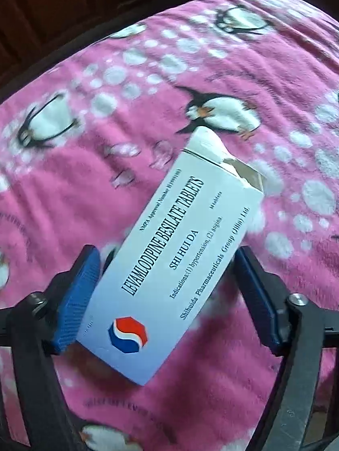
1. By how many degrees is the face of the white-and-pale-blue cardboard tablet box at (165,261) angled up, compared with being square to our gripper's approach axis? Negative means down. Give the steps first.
Normal (right, down, forward): x=-0.03, y=-0.14, z=-0.99
Fingers: x=-0.02, y=-0.39, z=0.92
Result: 31
